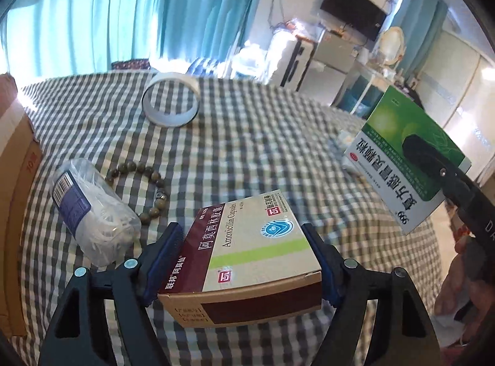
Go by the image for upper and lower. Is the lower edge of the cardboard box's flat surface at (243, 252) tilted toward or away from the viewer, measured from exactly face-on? Toward the viewer.
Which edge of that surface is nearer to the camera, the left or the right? The right edge.
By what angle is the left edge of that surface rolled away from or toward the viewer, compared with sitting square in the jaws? Away from the viewer by 13 degrees.
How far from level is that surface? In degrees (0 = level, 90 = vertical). 51 degrees.
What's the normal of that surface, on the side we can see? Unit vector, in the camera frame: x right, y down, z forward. (-0.21, -0.95, -0.25)
